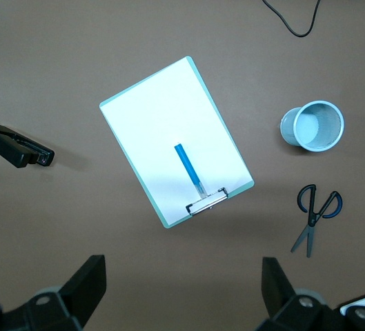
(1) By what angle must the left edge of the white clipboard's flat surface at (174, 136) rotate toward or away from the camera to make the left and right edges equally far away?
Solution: Turn it 8 deg toward the camera.
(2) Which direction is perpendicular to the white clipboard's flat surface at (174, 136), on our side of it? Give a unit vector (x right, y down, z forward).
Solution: x=-0.11, y=0.09, z=-0.99
